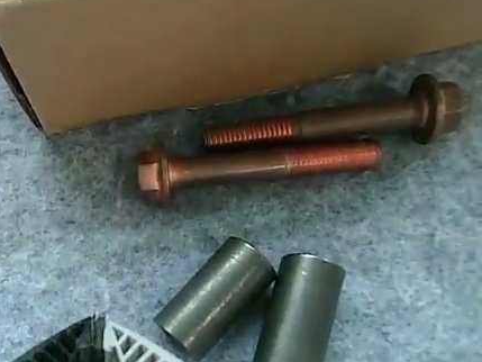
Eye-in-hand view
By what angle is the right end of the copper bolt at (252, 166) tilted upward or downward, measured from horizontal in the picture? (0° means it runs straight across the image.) Upward by 5 degrees.
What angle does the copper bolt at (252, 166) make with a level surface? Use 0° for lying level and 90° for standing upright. 5 degrees.
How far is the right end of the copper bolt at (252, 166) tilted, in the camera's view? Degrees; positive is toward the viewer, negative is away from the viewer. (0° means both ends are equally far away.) -16
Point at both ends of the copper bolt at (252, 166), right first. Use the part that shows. (381, 153) and (138, 176)
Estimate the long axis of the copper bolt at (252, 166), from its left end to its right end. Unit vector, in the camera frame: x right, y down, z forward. [0.97, -0.08, 0.23]
